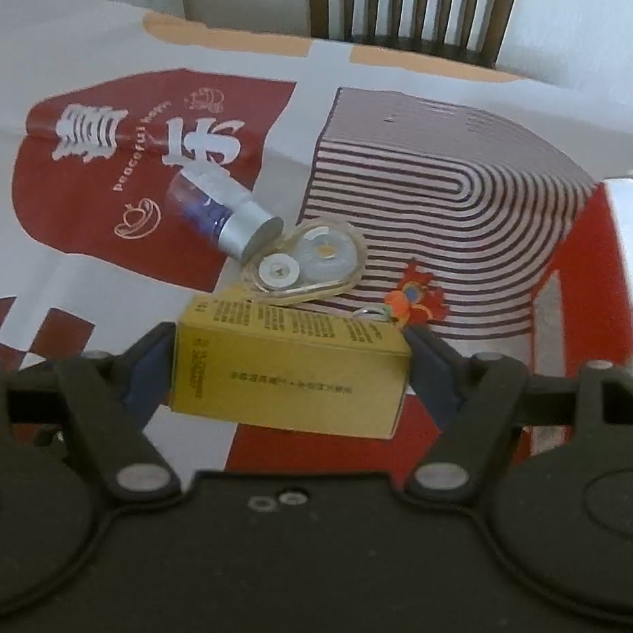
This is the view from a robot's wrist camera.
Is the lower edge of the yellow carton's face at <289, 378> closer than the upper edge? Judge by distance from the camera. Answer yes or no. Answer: no
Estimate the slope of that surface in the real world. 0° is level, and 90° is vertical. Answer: 48°
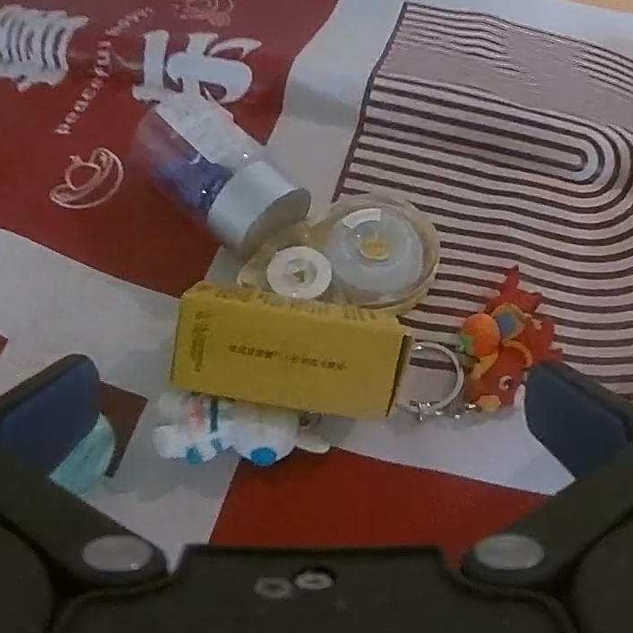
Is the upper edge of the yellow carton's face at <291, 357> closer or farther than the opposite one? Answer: closer
